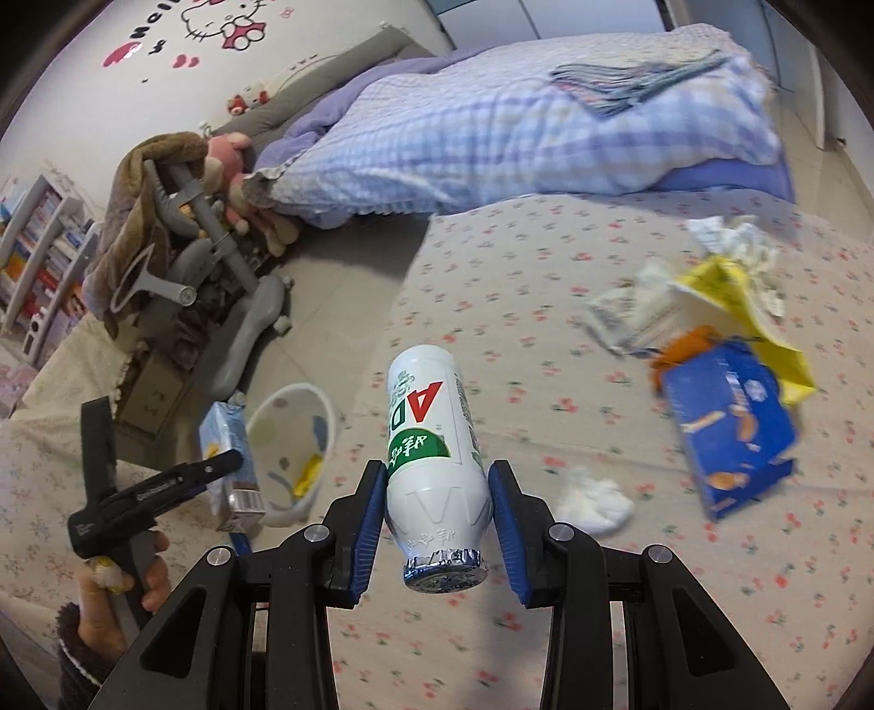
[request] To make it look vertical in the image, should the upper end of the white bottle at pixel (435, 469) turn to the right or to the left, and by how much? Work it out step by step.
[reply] Ends: upper (421, 345); lower (449, 592)
Result: turn it 6 degrees right
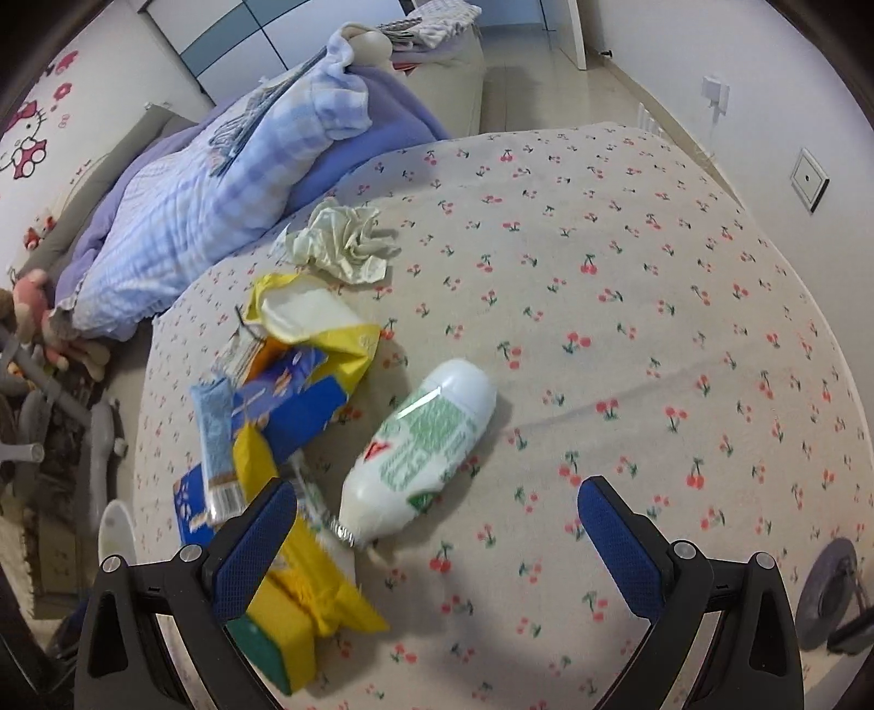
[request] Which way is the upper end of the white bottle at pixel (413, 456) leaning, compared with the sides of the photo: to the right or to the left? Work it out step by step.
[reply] Ends: upper (478, 368); lower (346, 542)
Result: right
